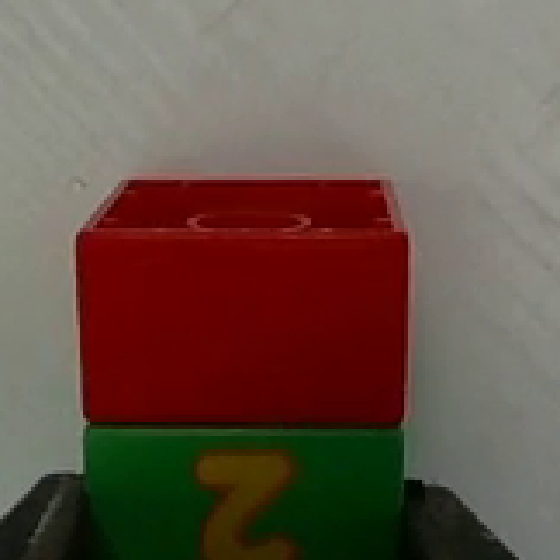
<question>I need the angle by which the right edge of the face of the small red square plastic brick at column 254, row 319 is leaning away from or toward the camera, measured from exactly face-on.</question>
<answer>1 degree toward.</answer>
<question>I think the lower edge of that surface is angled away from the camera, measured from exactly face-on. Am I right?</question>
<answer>Yes.</answer>
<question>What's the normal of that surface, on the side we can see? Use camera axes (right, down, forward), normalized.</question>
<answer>[0.00, 0.20, -0.98]</answer>
